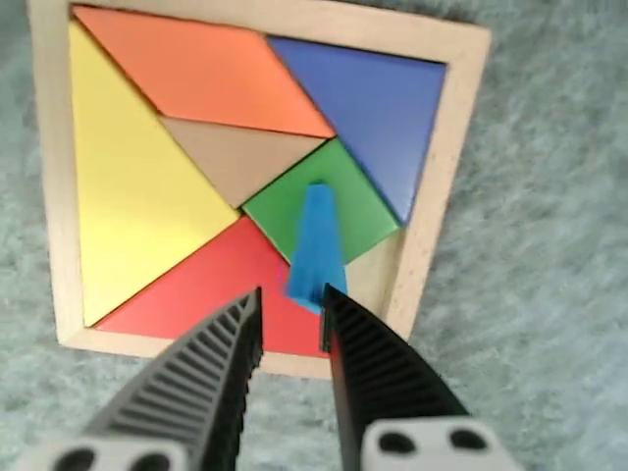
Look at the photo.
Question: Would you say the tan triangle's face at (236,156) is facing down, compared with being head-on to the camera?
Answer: yes

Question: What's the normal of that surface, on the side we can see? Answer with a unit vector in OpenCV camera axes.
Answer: x=0.05, y=0.40, z=-0.92

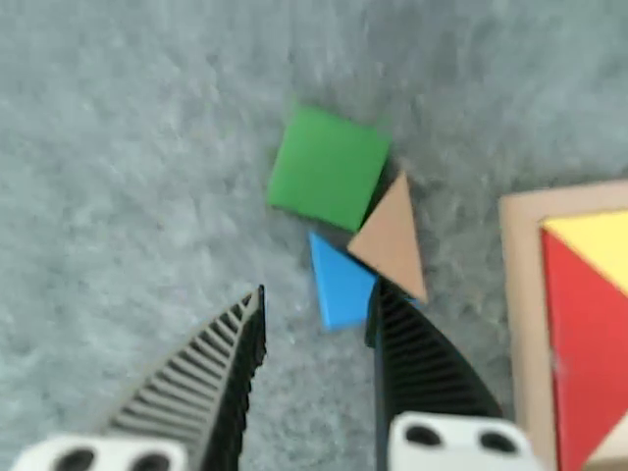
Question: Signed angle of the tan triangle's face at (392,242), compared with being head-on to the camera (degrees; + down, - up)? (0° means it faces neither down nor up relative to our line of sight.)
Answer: 1

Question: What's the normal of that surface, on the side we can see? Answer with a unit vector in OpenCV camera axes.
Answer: x=0.06, y=-0.01, z=-1.00

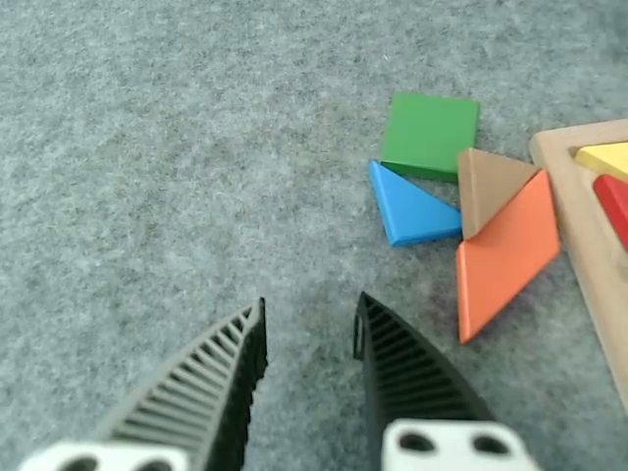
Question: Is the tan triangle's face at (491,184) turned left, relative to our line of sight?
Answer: no

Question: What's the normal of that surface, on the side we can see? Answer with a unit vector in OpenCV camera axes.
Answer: x=0.16, y=-0.34, z=-0.93

